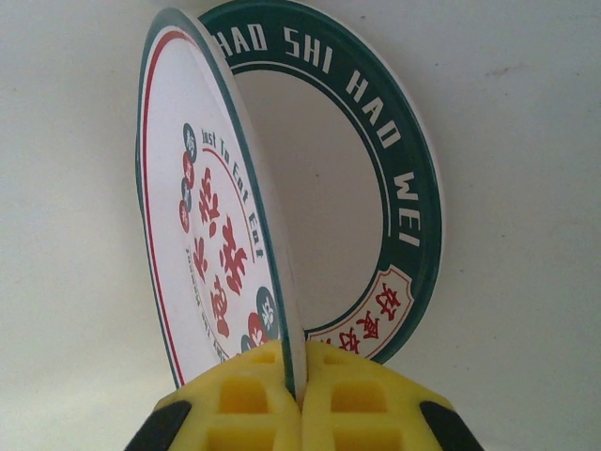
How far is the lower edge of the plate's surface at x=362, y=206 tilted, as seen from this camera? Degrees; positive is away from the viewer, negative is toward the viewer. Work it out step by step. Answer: Normal (right, down, forward): (-0.58, 0.24, -0.78)
Result: 12
